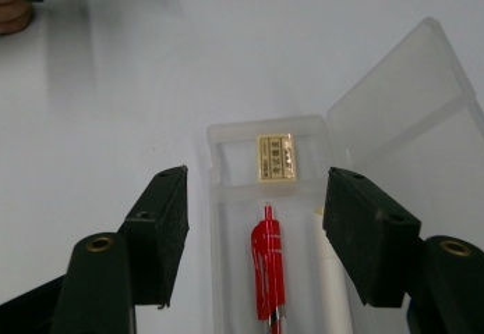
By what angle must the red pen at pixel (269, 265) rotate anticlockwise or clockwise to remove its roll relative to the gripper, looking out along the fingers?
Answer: 0°.
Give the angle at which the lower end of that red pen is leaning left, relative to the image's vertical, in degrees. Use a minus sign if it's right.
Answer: -3
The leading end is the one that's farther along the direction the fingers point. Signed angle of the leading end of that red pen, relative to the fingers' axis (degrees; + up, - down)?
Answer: 47
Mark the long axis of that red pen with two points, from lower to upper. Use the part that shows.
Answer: (272, 333) and (265, 205)
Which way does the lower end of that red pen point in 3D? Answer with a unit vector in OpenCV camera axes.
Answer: [0.02, 0.91, -0.42]
